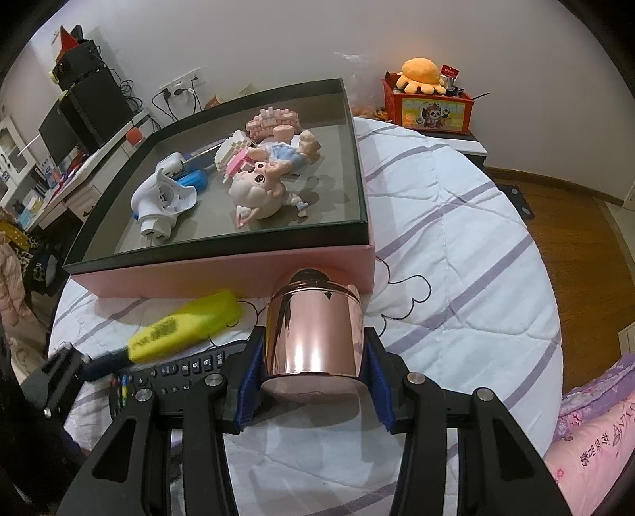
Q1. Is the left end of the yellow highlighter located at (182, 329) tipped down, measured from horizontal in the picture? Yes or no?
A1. yes

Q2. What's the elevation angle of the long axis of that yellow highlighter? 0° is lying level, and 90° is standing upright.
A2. 2°

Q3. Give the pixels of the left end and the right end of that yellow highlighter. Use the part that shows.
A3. (127, 356) and (237, 301)

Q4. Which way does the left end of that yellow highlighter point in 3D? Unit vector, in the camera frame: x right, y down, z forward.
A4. [-0.89, 0.43, -0.14]

